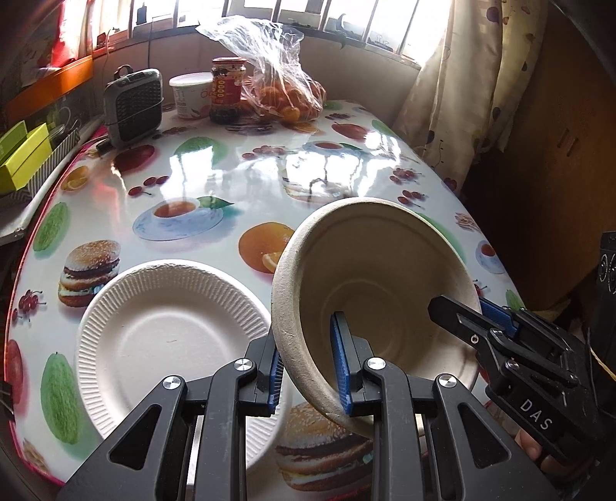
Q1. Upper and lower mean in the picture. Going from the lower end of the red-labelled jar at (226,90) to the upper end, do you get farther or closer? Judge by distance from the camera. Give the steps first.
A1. Ends: upper (231,57); lower (224,123)
Axis, lower to upper (right, down, forward): x=0.23, y=-0.61, z=-0.76
Result: Closer.

